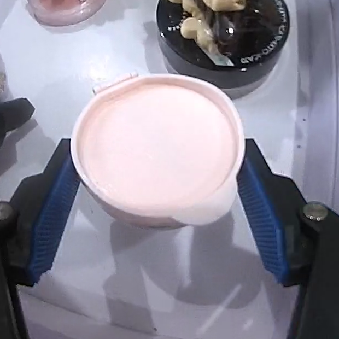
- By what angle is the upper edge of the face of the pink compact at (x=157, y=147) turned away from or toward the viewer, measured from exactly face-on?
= 27 deg away from the viewer.
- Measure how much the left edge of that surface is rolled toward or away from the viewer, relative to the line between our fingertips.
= 2 deg away from the viewer.
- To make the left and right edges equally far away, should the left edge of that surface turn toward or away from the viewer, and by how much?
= Turn it 2 deg toward the viewer.
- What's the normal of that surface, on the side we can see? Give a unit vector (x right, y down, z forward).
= x=0.00, y=-0.40, z=-0.92
